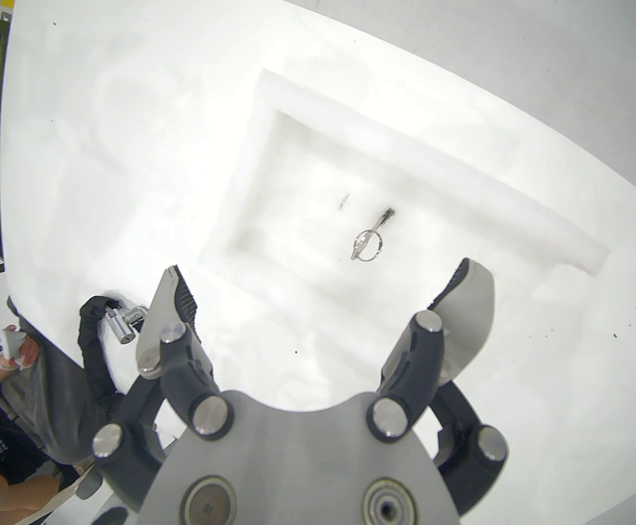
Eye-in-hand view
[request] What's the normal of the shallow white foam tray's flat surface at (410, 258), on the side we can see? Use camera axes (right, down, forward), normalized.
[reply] (-0.29, 0.30, -0.91)
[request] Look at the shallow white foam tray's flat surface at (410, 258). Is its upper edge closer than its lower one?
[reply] Yes.
